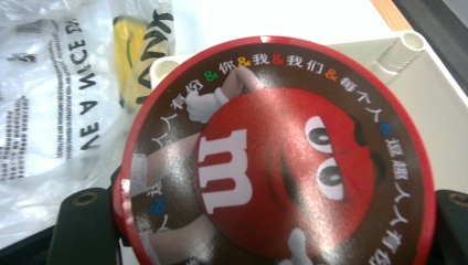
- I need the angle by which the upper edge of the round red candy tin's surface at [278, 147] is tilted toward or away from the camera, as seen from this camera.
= away from the camera by 12 deg
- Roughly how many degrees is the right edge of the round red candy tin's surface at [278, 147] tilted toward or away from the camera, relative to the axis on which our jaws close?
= toward the camera by 1 deg
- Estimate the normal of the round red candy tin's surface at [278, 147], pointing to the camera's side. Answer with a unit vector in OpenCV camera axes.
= [0.00, -0.27, -0.96]
